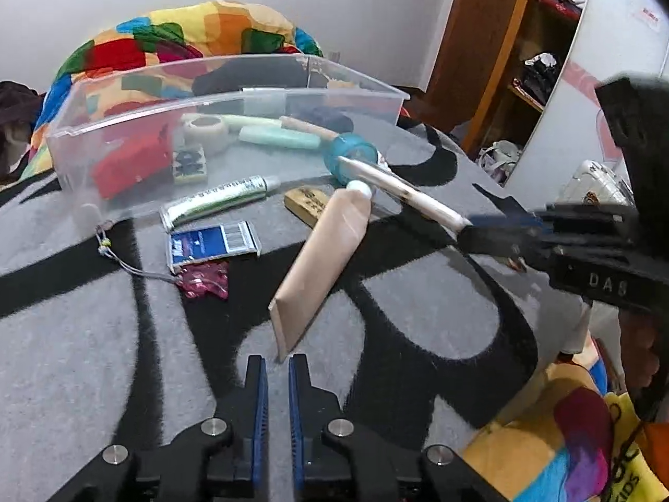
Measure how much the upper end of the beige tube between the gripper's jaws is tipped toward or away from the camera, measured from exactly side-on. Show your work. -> Ends: upper (365, 183); lower (269, 354)
Axis, lower to upper (right, down, forward): [0.37, -0.68, 0.63]
Result: 39 degrees away
